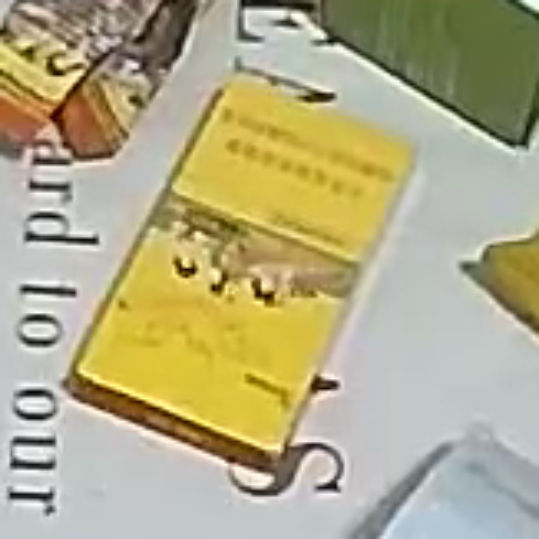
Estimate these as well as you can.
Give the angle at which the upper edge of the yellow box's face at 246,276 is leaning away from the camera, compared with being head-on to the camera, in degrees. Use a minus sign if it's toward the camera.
31

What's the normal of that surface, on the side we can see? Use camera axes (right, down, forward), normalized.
(0.05, -0.52, -0.85)

